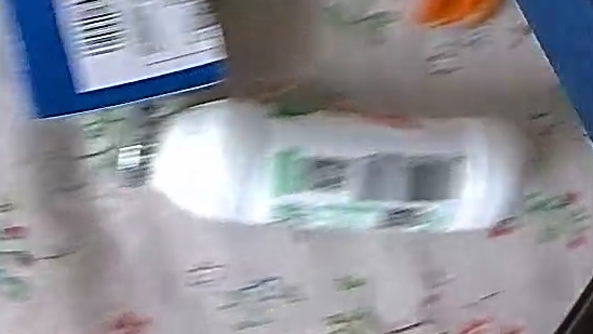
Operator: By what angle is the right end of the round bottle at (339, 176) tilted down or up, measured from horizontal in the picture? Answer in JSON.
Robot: {"direction": "down", "degrees": 3}
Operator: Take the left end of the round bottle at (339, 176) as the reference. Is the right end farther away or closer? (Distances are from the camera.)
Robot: farther away
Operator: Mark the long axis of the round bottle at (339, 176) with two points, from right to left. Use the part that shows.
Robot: (528, 175) and (152, 153)
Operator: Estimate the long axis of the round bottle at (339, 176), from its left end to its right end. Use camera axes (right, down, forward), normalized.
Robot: [0.97, 0.11, 0.20]
